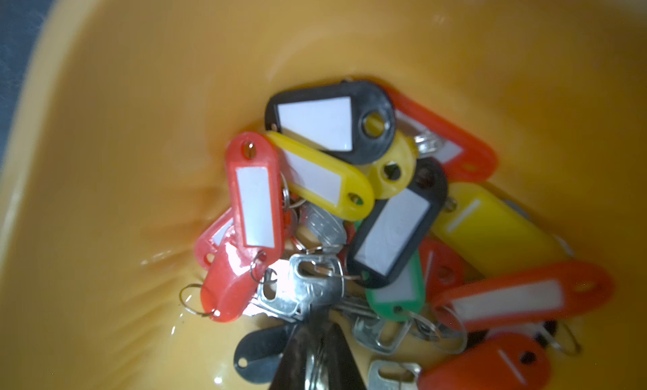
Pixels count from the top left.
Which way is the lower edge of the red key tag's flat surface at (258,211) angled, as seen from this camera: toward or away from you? away from me
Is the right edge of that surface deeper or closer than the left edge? closer
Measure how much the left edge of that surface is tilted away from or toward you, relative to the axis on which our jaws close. away from me by 12°
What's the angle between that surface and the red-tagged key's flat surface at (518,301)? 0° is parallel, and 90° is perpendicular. 6°
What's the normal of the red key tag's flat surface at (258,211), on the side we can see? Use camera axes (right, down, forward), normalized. x=-0.18, y=0.27, z=-0.94
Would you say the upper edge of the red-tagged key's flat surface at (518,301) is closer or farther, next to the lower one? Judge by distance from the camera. closer
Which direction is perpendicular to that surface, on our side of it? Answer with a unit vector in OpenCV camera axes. x=-0.25, y=0.34, z=-0.91
